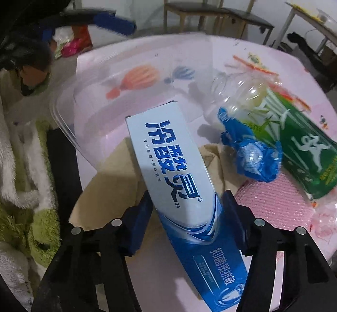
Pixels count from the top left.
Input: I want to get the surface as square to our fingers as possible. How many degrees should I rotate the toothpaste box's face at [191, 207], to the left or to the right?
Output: Turn it 1 degree left.
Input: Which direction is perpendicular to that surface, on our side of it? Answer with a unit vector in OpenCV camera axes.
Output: [-0.12, -0.25, -0.96]
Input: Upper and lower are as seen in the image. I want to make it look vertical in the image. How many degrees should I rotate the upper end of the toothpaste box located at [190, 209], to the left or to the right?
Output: Turn it 23 degrees right.
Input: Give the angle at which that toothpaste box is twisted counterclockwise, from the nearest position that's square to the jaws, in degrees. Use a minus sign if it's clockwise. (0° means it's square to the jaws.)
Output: 25
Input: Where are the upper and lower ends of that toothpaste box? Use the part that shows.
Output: [151, 107] and [234, 305]
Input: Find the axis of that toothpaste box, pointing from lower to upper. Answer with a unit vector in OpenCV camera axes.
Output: [-0.33, -0.90, 0.28]
